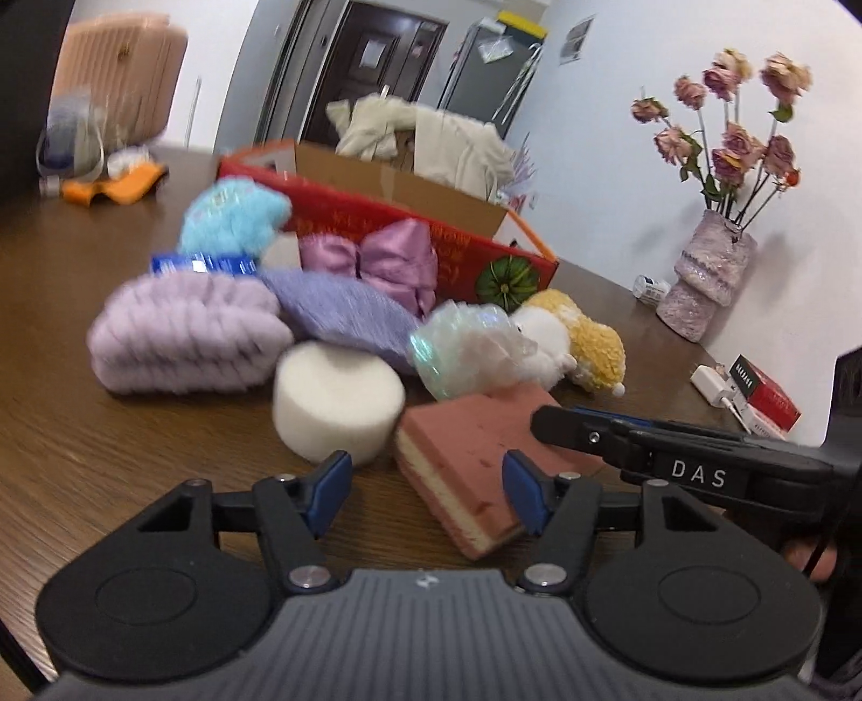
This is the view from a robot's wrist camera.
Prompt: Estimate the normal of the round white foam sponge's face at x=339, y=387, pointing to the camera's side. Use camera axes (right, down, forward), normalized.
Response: [0.38, -0.75, -0.54]

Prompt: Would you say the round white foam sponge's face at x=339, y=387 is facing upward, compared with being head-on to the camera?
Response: Yes.

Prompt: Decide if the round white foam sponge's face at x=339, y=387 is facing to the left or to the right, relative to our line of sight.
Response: Right.

